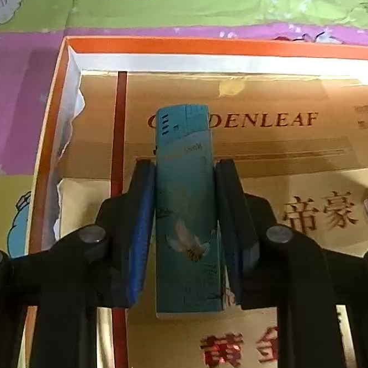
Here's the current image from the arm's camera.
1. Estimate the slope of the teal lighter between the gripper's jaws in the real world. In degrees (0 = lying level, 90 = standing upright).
7°
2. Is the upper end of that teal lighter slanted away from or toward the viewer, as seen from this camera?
away
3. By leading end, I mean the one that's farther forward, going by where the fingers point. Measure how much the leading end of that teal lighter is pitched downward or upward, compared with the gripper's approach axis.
up by 39°
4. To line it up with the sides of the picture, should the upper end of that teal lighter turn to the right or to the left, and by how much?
turn it right by 2°
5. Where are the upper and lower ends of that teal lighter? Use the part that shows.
(183,104) and (189,314)
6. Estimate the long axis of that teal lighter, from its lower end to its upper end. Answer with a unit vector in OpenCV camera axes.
[-0.03, -0.95, 0.31]
